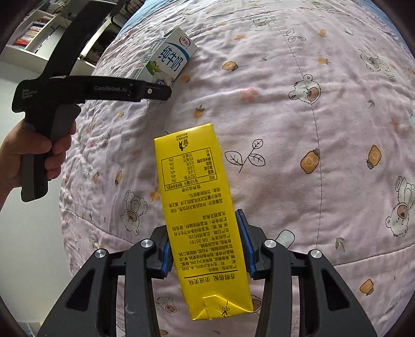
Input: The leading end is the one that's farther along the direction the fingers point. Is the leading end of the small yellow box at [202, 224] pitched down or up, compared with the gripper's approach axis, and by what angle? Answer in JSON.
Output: {"direction": "up", "degrees": 61}
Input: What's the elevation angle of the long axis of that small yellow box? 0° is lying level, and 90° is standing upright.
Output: 0 degrees
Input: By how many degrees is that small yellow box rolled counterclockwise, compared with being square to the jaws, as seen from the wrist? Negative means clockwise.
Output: 12
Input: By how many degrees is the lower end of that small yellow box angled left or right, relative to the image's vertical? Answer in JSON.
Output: {"direction": "right", "degrees": 11}
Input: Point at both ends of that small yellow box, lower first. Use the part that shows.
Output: [222, 319] and [185, 127]
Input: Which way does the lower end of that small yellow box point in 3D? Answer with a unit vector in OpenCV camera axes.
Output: (0.19, 0.95, -0.27)
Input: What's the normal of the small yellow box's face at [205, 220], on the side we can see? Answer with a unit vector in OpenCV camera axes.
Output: (-0.08, -0.25, -0.96)
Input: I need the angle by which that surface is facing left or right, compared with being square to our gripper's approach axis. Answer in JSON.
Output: {"direction": "left", "degrees": 6}
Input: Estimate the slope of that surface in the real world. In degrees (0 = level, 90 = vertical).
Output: 21 degrees
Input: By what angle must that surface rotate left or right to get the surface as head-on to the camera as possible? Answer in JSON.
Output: {"turn": "right", "degrees": 5}
